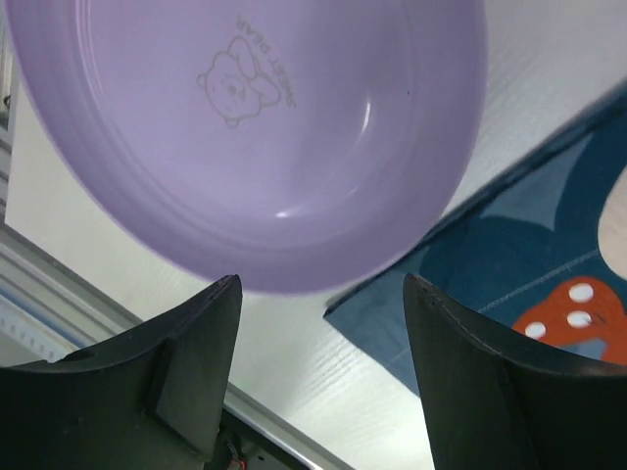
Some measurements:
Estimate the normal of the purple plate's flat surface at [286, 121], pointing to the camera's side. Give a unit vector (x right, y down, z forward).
(-0.32, 0.50, -0.80)

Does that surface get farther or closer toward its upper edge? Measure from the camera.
Closer

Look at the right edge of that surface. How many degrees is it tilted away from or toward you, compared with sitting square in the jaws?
17 degrees toward me

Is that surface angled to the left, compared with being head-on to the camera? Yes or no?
Yes

